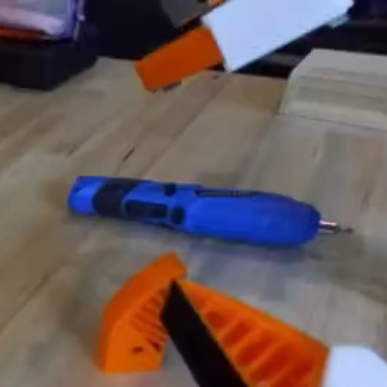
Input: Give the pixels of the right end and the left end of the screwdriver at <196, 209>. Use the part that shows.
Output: <351, 234> and <70, 188>
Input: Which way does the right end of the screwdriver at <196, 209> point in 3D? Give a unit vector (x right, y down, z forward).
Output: x=0.98, y=0.20, z=-0.02
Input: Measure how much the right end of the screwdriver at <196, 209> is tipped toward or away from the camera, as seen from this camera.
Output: 1 deg toward
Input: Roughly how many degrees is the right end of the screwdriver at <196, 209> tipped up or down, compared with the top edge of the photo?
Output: 9 deg down
